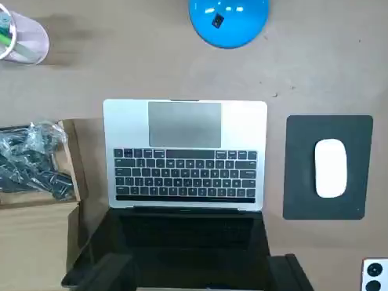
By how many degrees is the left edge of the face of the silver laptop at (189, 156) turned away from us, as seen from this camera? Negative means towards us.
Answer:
7
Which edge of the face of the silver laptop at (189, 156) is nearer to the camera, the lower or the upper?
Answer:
Upper.
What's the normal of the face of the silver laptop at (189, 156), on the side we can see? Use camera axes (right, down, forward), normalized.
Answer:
x=-0.10, y=0.14, z=-0.98
